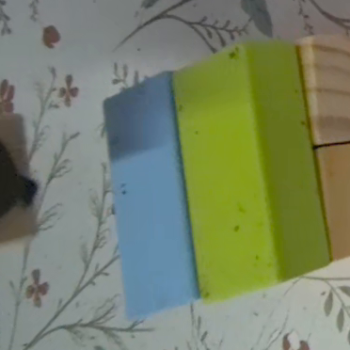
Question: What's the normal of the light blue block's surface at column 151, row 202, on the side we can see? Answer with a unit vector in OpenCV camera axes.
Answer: x=-0.87, y=0.07, z=-0.49

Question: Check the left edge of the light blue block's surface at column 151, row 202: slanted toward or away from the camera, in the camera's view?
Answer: away from the camera

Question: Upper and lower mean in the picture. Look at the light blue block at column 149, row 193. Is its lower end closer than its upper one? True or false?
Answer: true

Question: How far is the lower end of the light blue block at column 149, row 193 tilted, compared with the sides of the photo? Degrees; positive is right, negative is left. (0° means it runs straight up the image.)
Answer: 7

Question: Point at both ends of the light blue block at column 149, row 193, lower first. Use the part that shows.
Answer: column 164, row 312 and column 134, row 77

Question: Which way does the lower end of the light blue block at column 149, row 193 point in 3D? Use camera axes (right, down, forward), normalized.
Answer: x=0.17, y=0.97, z=-0.15

